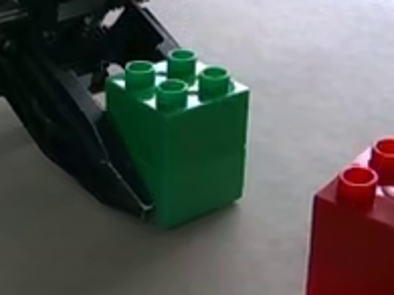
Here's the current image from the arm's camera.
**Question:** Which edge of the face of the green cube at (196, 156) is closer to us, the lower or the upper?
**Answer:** upper

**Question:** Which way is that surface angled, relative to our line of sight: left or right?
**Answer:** right

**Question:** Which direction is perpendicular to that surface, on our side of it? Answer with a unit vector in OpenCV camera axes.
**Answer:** x=0.46, y=0.43, z=-0.78

